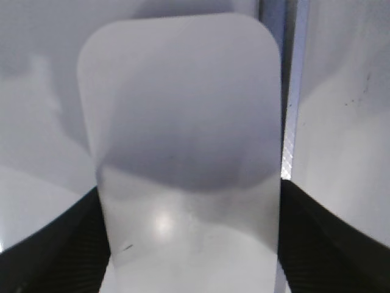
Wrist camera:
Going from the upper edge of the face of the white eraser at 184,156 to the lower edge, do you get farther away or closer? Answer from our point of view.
farther away
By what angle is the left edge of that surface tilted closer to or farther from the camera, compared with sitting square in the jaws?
closer by 2°
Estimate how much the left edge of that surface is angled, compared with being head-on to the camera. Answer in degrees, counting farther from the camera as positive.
-2
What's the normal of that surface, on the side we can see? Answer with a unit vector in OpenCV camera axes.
[0.06, 0.33, -0.94]
